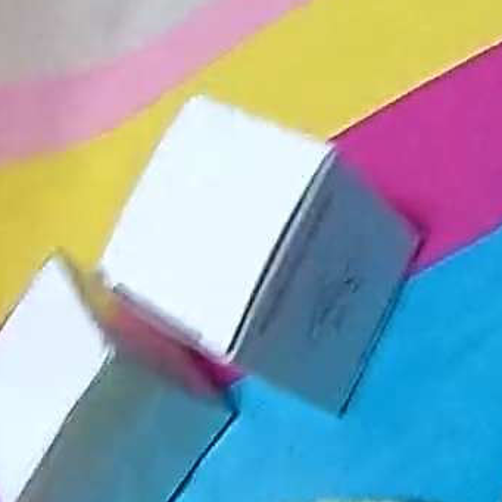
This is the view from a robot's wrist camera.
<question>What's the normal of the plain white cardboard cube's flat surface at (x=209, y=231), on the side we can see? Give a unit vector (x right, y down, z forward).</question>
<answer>(-0.54, -0.37, -0.75)</answer>
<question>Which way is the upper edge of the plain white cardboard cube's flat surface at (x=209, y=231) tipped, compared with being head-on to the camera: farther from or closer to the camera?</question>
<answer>farther</answer>
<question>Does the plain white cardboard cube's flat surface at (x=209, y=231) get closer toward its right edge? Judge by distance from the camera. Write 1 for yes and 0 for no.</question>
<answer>1</answer>
